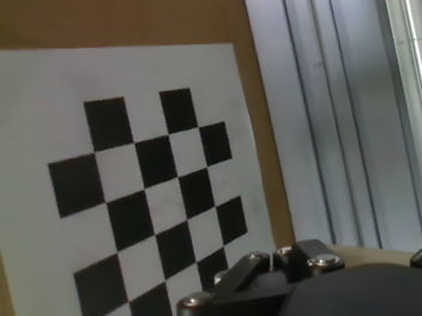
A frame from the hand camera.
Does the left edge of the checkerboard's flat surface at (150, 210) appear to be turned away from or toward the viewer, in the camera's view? Toward.
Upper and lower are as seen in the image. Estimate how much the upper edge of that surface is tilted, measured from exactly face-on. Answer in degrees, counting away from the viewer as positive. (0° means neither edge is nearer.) 5
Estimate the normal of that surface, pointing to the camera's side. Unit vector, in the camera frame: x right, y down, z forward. (0.77, -0.12, -0.63)
